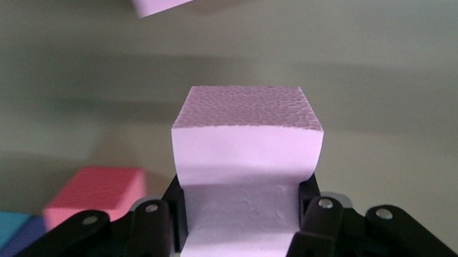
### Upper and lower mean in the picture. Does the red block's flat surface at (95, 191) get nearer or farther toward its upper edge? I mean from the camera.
Farther

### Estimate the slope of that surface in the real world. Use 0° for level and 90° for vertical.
88 deg

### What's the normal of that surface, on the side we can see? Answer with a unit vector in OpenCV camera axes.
x=-0.01, y=-0.87, z=-0.49

